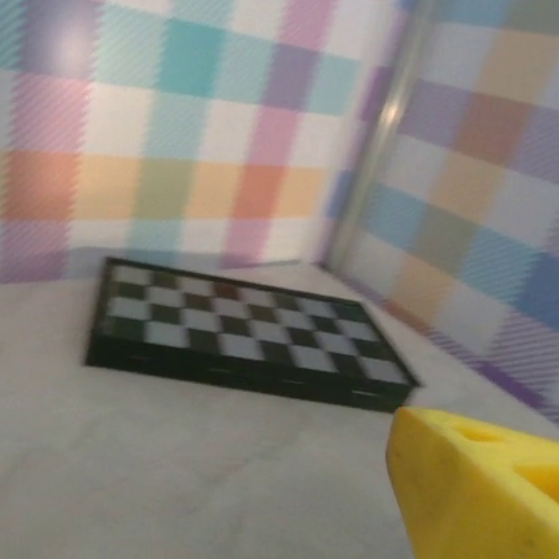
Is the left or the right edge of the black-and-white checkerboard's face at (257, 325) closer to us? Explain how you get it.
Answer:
Normal (right, down, forward): [0.29, -0.87, -0.39]
Result: the left edge
